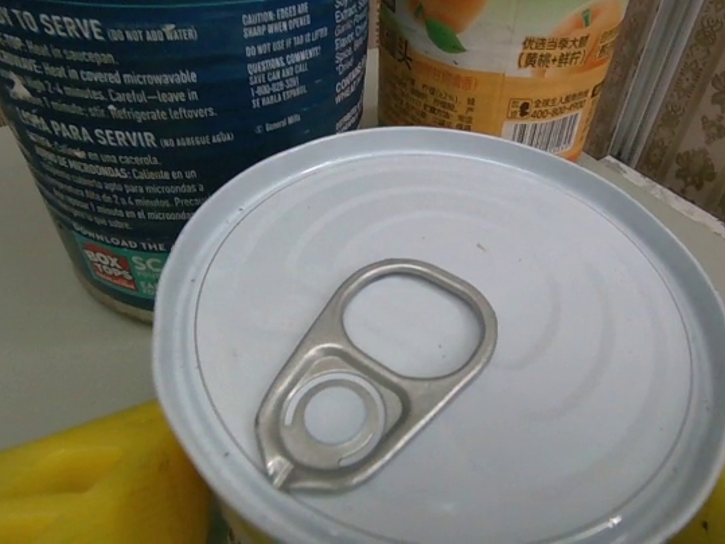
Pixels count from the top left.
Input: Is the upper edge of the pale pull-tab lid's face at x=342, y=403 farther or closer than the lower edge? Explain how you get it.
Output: Normal (right, down, forward): (0.04, -0.68, -0.73)
Result: farther
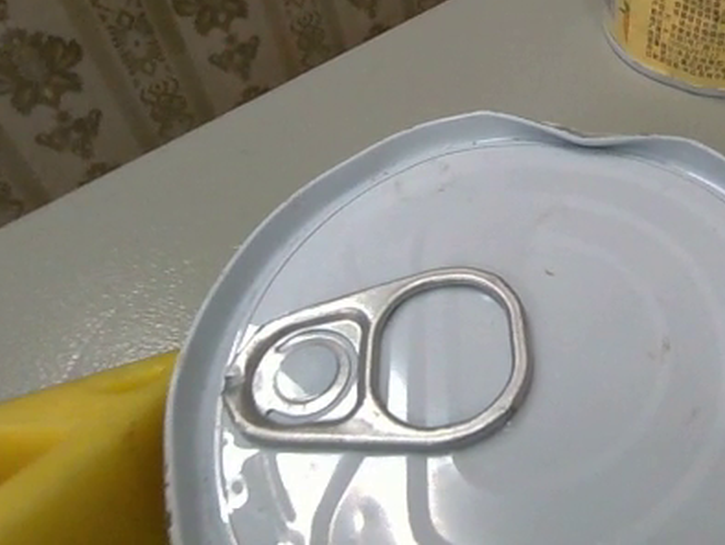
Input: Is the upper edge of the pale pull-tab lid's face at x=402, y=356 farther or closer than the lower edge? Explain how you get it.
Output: Normal (right, down, forward): (-0.21, -0.54, -0.81)
Result: farther
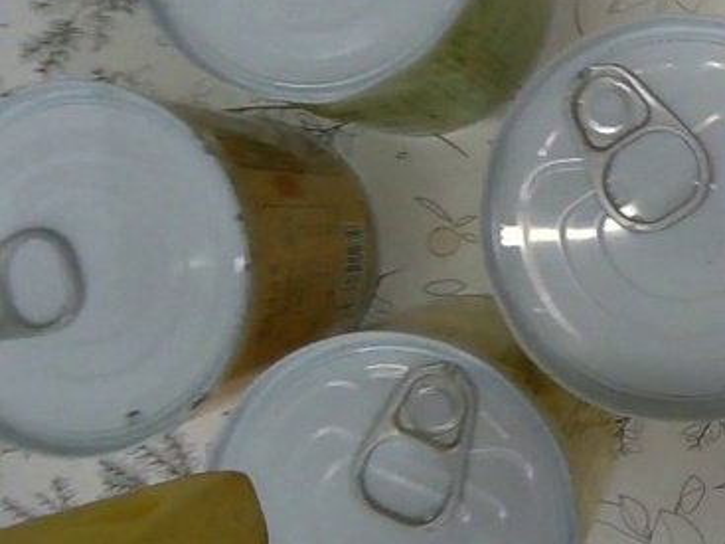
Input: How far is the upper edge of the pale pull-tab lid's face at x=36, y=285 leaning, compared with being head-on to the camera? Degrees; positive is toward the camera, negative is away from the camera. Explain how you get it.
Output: Normal (right, down, forward): (-0.44, 0.06, -0.90)
Result: 5
